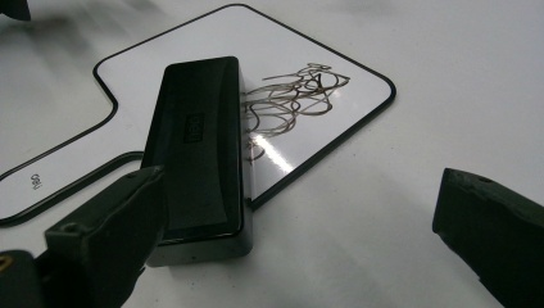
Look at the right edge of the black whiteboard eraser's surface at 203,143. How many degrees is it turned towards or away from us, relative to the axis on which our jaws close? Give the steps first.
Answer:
Normal (right, down, forward): x=-0.08, y=-0.61, z=-0.79
Line between the fingertips: x=1.00, y=0.01, z=0.01
Result: 5 degrees towards
